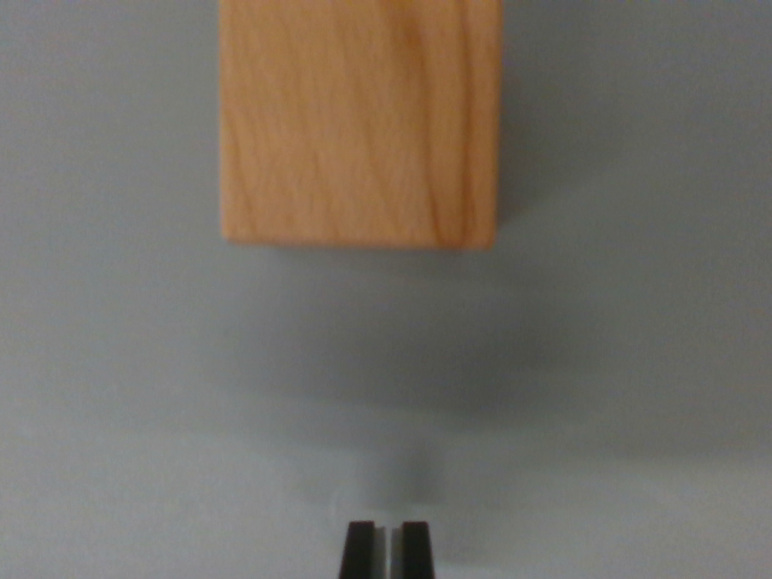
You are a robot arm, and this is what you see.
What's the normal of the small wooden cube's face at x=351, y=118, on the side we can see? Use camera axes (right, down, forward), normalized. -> (-0.01, 0.08, -1.00)
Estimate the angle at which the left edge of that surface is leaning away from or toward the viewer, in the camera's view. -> 3° away
